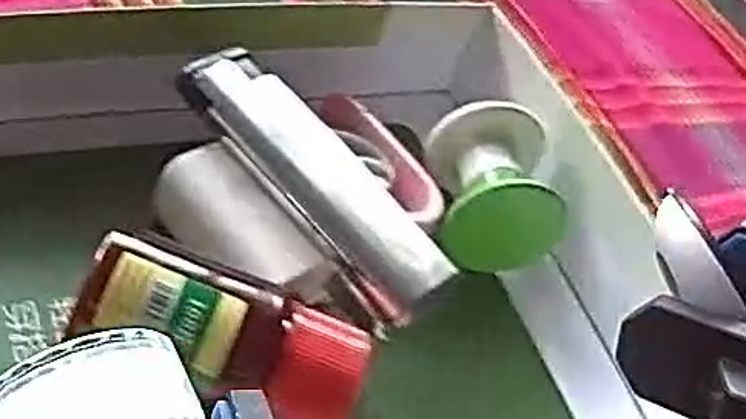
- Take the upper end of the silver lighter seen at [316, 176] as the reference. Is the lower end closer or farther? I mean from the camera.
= Closer
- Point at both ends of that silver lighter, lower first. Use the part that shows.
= [432, 301] and [198, 54]
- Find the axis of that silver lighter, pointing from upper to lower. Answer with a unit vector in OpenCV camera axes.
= [0.68, 0.70, -0.23]
